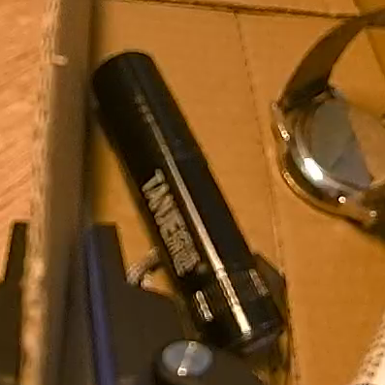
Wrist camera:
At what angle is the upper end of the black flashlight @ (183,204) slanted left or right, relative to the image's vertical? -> 25° left
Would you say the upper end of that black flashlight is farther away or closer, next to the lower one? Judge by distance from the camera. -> Farther away
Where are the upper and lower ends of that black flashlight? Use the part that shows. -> (112,57) and (250,353)
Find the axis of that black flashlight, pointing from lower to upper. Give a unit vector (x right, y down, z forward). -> x=-0.40, y=-0.80, z=0.45
